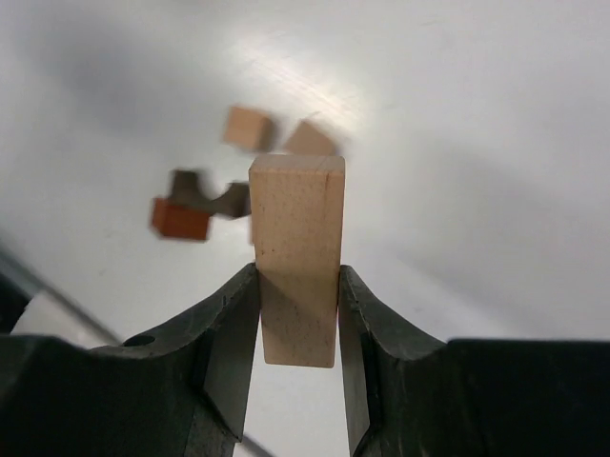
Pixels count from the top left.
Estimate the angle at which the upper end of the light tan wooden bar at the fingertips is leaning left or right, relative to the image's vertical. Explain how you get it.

Ends: upper <293, 152>; lower <302, 369>
Result: Left by 3 deg

